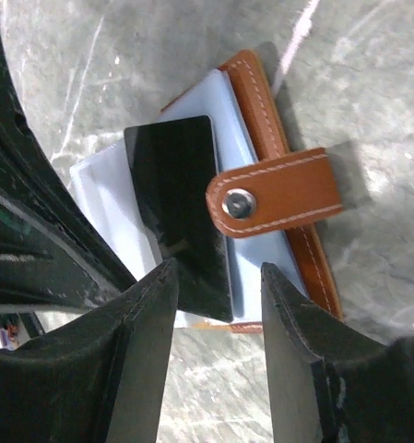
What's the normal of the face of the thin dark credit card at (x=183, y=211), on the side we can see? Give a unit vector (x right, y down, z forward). (-0.67, 0.22, -0.71)
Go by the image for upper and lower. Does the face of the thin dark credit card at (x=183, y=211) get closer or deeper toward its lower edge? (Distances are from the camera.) Deeper
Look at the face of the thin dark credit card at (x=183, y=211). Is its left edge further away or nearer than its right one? Further away
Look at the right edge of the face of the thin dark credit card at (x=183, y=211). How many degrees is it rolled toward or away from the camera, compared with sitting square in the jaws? Toward by 38 degrees
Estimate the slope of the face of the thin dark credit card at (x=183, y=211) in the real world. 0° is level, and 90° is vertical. 7 degrees
